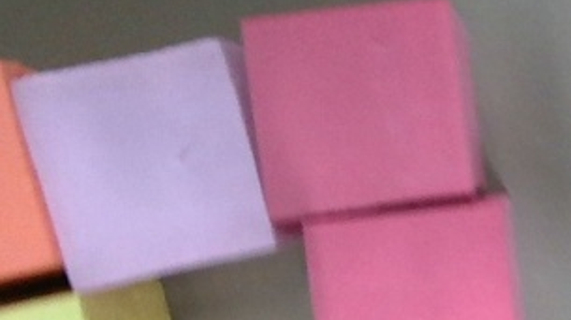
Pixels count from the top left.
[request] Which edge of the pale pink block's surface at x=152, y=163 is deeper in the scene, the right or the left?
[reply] the left edge
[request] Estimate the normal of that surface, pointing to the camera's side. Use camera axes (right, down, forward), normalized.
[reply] (-0.30, -0.03, -0.96)
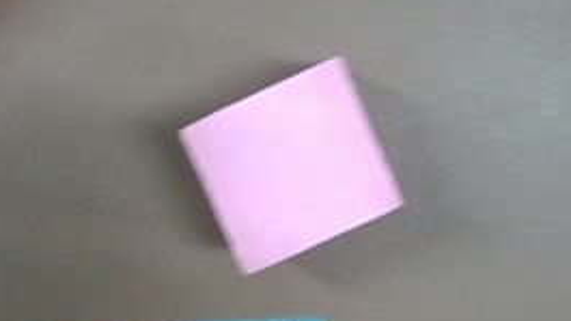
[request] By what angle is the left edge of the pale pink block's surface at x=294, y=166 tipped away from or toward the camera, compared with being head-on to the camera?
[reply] away from the camera by 2 degrees
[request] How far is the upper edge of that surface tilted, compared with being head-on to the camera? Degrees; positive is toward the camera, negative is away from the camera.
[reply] 4
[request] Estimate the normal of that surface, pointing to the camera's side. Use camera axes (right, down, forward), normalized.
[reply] (-0.04, 0.05, -1.00)
